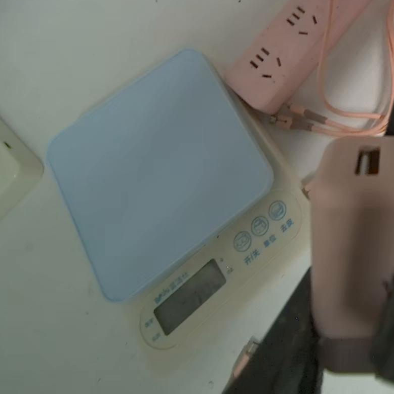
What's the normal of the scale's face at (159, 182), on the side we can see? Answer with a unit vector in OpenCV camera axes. [-0.49, -0.05, -0.87]
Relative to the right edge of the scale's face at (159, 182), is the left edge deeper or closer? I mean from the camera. deeper
